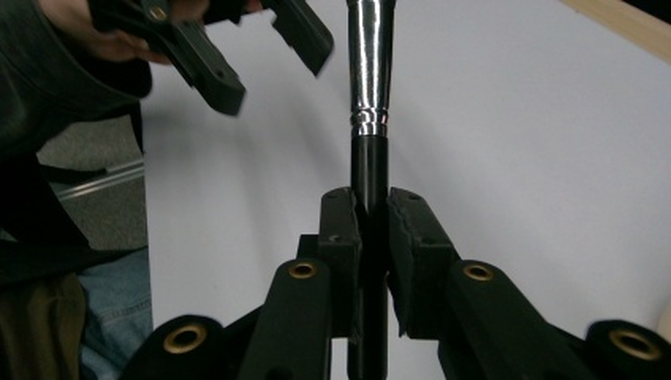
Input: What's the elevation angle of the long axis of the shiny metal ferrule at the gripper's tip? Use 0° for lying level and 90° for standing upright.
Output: 34 deg.
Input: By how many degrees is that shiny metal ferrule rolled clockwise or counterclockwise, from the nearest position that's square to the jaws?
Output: Clockwise by 3 deg.
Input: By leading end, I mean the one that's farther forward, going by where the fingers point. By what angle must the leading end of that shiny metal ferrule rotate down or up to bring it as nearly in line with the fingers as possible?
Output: Turn it down by 71 deg.
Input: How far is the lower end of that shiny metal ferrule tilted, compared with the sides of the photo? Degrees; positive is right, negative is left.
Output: -3
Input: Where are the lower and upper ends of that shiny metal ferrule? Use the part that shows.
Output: (367, 135) and (375, 0)
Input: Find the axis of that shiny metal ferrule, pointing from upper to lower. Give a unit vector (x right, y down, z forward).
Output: x=-0.06, y=1.00, z=-0.01
